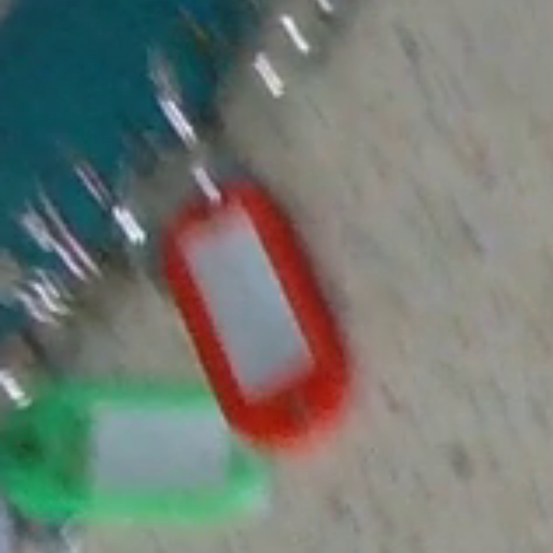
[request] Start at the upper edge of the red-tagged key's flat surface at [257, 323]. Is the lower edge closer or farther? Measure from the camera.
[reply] Closer.
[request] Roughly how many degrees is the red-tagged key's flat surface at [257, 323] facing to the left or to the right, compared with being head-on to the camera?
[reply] To the left by 40°.
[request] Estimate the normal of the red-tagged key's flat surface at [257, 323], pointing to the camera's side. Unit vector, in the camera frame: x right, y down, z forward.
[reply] (-0.62, -0.21, -0.75)
